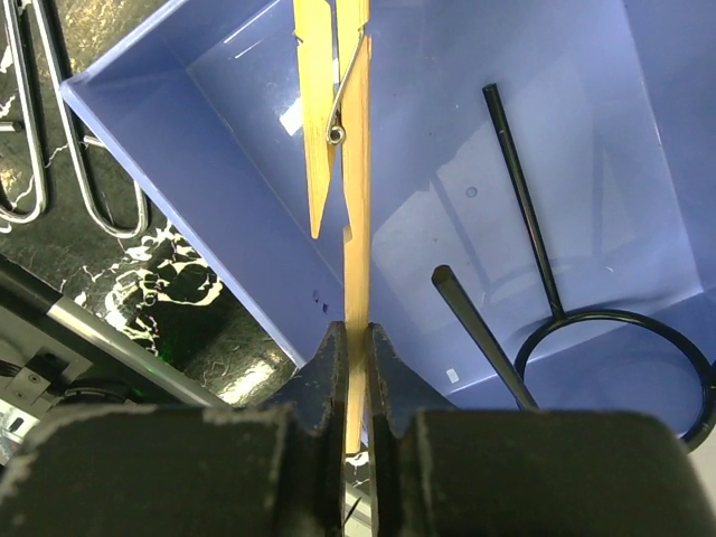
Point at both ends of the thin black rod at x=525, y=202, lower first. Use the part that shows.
x=559, y=318 and x=489, y=85
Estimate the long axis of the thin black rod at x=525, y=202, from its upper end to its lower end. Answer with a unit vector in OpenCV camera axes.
x=0.42, y=0.81, z=0.41
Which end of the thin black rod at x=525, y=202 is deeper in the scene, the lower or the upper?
Lower.
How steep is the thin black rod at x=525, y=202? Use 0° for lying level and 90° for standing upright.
1°.
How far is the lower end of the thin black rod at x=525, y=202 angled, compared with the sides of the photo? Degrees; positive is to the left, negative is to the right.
-17
